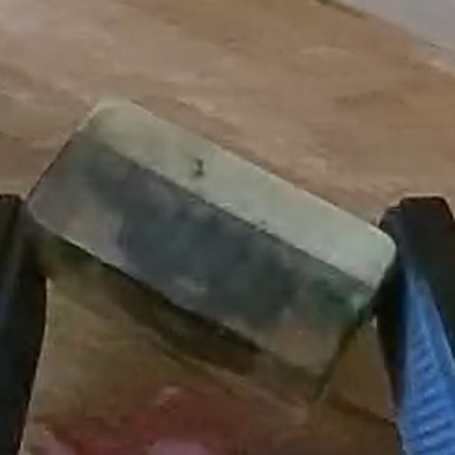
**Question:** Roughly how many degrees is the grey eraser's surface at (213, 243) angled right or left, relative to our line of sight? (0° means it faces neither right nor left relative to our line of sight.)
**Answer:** Left by 7°

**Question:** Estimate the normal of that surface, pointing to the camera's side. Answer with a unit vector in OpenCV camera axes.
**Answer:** [-0.11, -0.16, -0.98]

